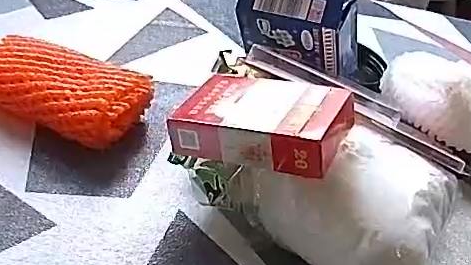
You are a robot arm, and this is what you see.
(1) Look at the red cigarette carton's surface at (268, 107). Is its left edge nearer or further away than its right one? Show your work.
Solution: Normal (right, down, forward): [-0.13, -0.84, -0.52]
Result: Further away.
